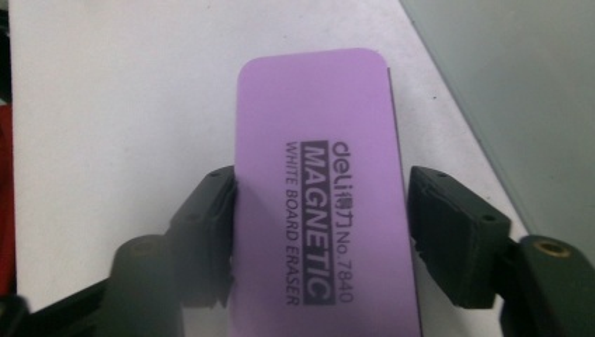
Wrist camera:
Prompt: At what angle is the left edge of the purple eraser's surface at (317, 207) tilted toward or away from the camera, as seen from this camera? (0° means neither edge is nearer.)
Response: away from the camera by 3°

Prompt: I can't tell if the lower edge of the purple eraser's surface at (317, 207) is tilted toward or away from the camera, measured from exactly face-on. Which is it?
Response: toward the camera

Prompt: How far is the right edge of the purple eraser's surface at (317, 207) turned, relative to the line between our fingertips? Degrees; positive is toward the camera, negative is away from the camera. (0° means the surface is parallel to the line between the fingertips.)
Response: 7

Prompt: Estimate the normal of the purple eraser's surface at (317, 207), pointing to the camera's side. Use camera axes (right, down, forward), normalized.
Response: x=-0.12, y=-0.28, z=-0.95

